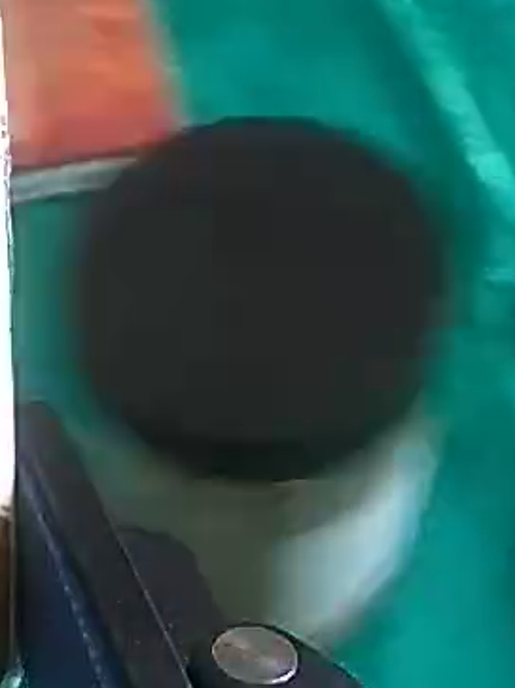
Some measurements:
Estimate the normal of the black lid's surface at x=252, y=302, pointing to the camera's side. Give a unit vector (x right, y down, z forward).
[0.04, -0.56, -0.82]
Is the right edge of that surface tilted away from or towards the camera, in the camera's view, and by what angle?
Away by 2 deg.
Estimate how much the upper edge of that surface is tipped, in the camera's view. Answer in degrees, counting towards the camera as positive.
-36
